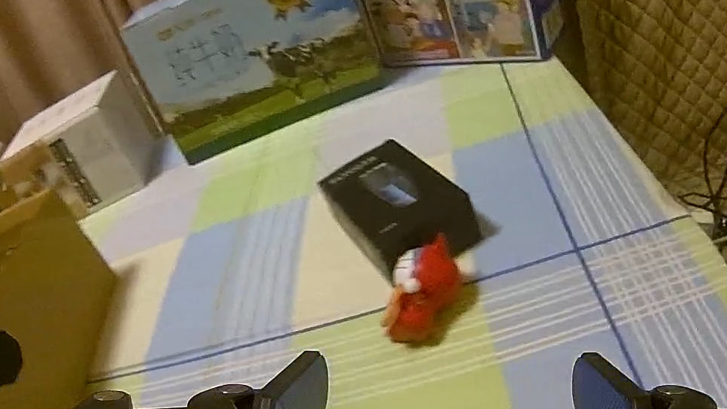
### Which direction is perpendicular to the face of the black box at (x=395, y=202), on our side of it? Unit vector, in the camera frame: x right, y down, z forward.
x=-0.35, y=-0.74, z=-0.57

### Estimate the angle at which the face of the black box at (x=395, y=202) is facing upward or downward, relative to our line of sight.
52° up

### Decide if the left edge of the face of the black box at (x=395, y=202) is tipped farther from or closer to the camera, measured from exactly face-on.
Farther

